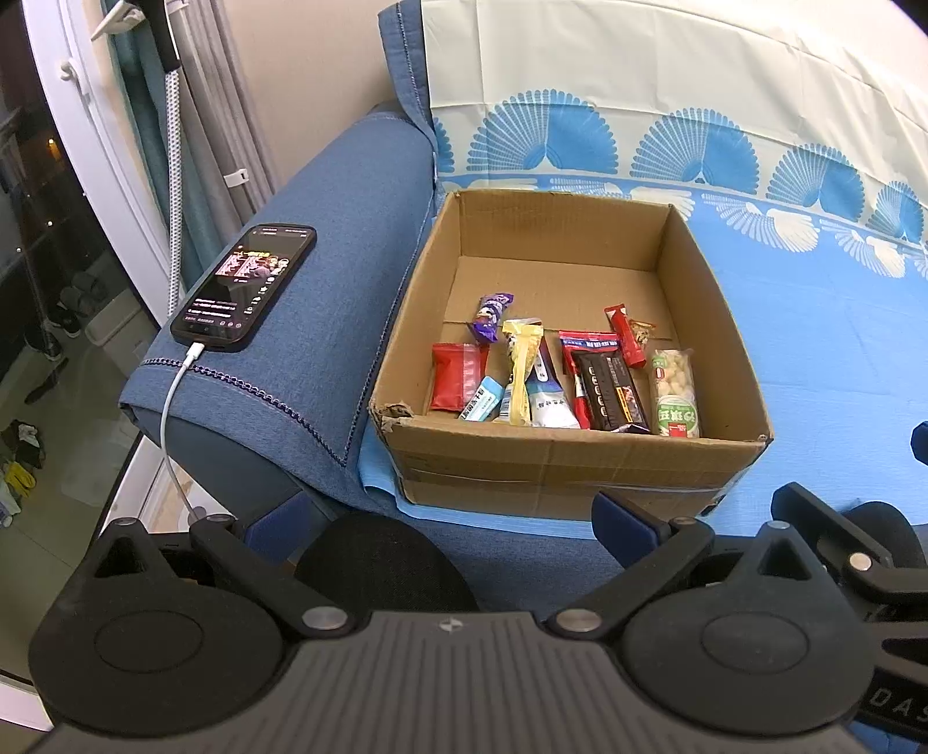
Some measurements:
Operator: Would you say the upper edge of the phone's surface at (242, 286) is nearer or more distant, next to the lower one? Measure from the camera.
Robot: More distant.
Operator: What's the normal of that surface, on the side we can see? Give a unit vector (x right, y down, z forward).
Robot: [0.11, -0.63, -0.77]
